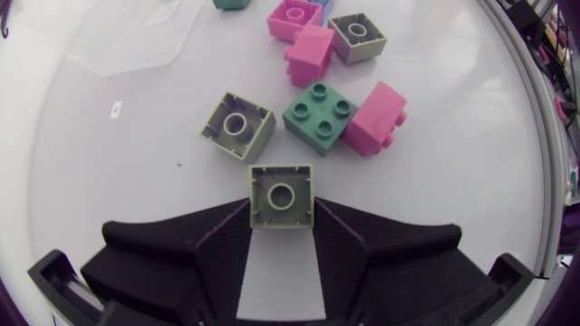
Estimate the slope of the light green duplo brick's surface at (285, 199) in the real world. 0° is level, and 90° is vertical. 5°
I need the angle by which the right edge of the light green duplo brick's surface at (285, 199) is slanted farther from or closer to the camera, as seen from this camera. 3° closer
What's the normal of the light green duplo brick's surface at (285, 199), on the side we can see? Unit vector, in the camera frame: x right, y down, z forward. (-0.03, -0.09, -1.00)
